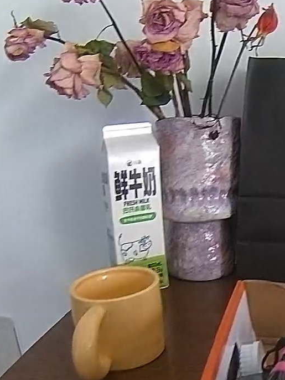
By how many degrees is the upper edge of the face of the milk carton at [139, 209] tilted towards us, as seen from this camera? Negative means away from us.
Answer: 8
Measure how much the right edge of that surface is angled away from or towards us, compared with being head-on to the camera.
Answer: 14° away
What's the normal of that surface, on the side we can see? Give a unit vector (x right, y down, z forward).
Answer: (0.25, 0.09, -0.96)
